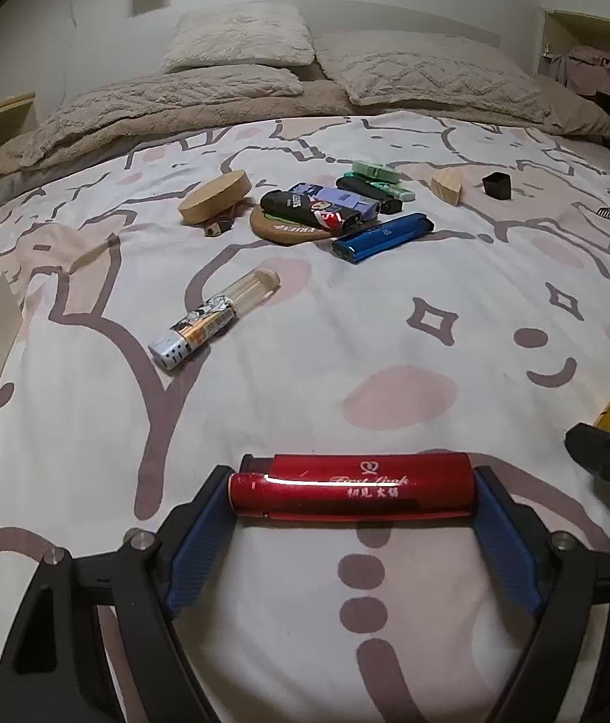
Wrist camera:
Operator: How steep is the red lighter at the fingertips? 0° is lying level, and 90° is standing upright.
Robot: 1°
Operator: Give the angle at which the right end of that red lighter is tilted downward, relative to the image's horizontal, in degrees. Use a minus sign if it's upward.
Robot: 0
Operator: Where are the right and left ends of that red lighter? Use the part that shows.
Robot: (476, 485) and (227, 485)
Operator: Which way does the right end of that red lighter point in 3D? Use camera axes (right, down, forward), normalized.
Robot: [0.99, -0.01, -0.14]
